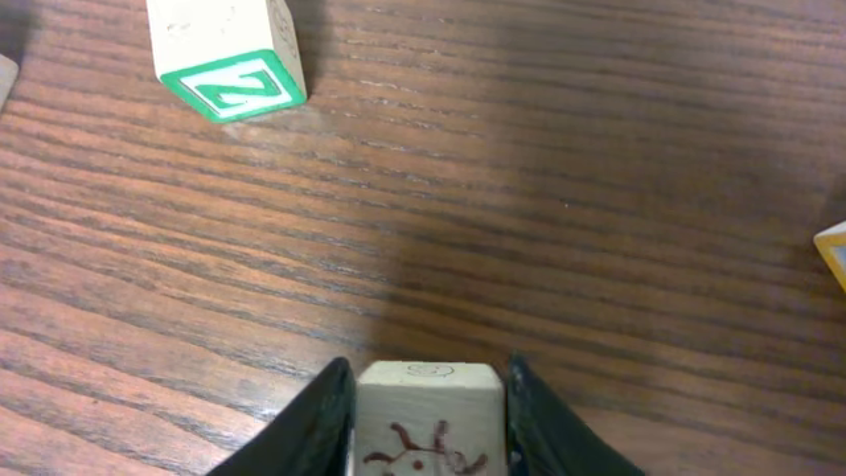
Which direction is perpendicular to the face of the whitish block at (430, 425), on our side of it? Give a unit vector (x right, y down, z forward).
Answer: [-0.01, -0.14, -0.99]
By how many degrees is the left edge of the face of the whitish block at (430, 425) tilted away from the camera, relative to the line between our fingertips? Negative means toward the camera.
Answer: 1
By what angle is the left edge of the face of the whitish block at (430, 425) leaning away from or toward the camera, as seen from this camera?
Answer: 0°
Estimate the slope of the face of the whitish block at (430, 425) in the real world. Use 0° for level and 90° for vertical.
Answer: 2°
